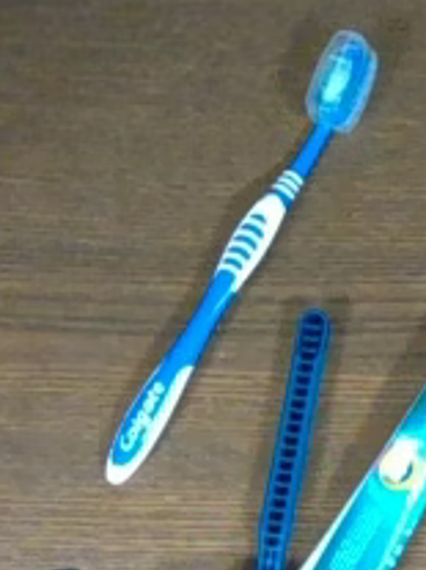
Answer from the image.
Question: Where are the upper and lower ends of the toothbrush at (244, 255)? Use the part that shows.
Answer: (374, 44) and (106, 481)

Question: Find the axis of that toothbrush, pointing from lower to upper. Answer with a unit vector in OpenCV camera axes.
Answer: [0.50, -0.86, 0.08]

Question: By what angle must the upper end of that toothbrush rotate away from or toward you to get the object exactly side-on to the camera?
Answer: turn it toward me by 7°

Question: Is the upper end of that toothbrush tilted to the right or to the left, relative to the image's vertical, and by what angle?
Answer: right by 31°

